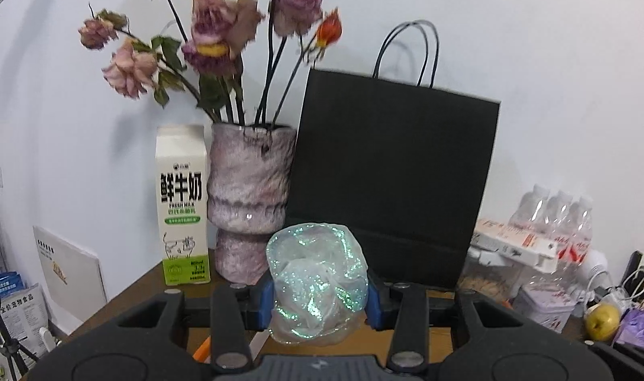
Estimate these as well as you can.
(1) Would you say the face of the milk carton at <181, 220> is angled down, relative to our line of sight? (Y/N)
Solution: Y
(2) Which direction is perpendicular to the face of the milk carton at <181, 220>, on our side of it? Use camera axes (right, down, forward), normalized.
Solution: (0.47, 0.27, -0.84)
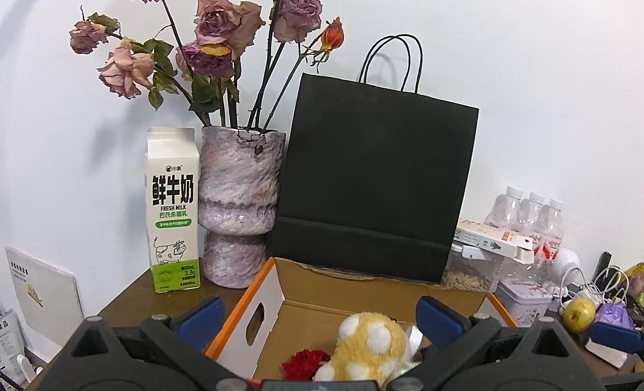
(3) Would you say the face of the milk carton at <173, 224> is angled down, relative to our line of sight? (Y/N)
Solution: Y
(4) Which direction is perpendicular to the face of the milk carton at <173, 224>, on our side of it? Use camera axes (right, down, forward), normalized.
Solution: (0.58, 0.23, -0.78)
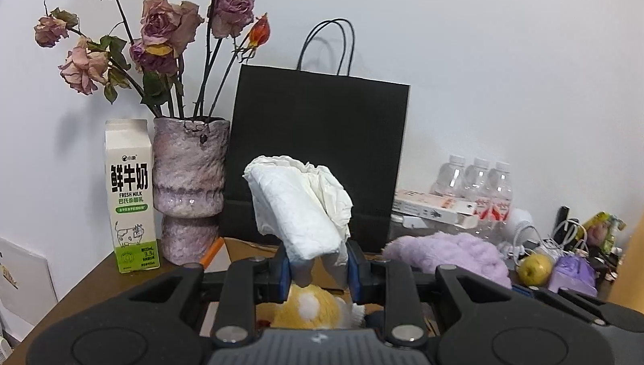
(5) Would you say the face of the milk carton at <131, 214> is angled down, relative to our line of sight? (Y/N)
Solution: Y
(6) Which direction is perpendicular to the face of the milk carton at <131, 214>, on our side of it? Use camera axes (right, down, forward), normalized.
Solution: (0.67, 0.22, -0.71)
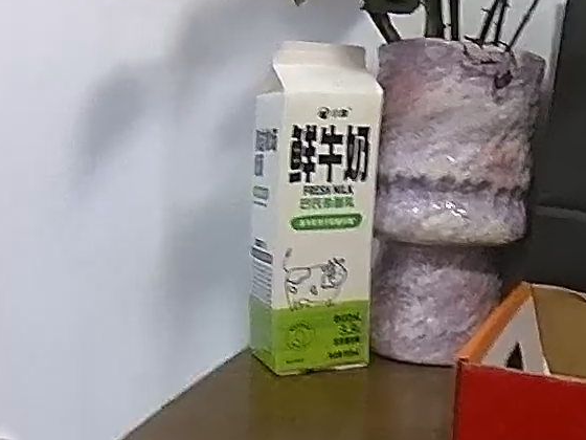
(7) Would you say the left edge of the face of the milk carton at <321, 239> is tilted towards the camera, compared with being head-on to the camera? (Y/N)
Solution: Y
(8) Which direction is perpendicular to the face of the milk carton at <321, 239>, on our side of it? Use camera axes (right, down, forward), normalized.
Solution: (0.30, 0.09, -0.95)
